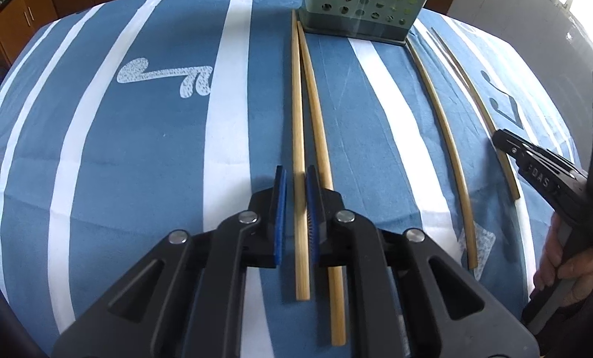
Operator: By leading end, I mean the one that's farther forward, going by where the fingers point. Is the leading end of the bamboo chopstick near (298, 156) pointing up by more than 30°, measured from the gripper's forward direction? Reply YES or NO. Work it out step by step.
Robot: Ends: upper (293, 10); lower (303, 300)
Axis, lower to upper (right, down, forward): [-0.02, -0.94, 0.35]
Fingers: [-0.01, -0.51, 0.86]
Result: YES
